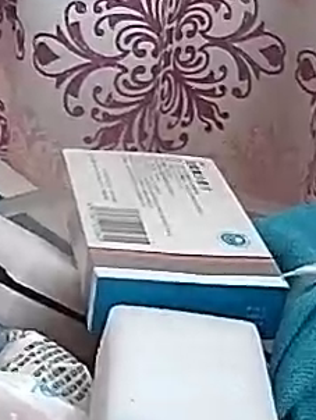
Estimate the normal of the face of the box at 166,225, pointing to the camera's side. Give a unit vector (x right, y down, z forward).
x=0.14, y=-0.90, z=-0.42
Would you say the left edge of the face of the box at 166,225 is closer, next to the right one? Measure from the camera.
yes
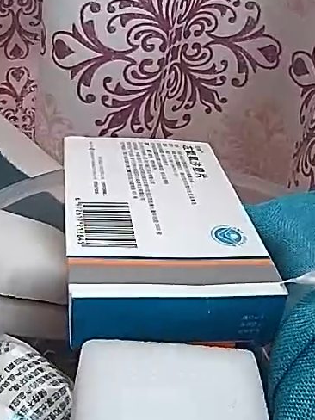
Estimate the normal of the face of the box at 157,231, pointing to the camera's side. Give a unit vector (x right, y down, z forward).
x=0.12, y=-0.84, z=-0.53
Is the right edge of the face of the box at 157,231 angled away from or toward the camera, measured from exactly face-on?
away from the camera
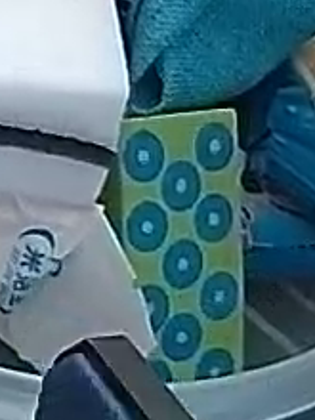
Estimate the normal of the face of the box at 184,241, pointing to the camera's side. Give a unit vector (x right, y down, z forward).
x=0.48, y=0.06, z=-0.88
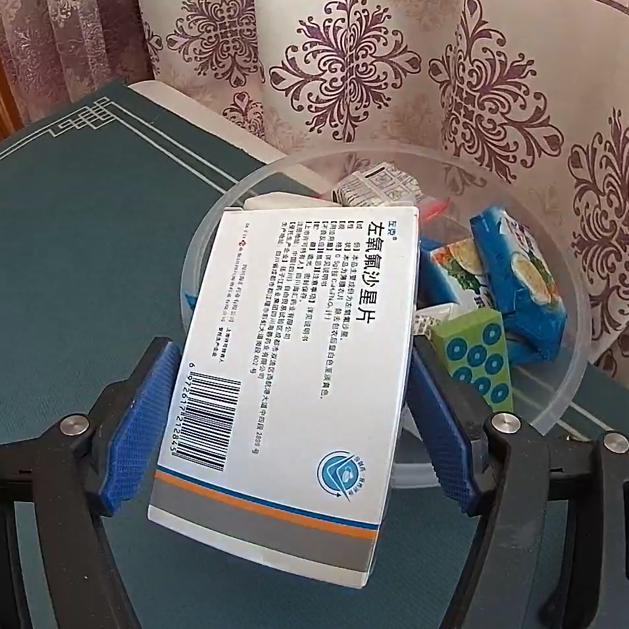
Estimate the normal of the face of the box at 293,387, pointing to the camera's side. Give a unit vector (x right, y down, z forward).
x=-0.31, y=-0.30, z=-0.90
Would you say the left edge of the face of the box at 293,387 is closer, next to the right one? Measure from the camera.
no
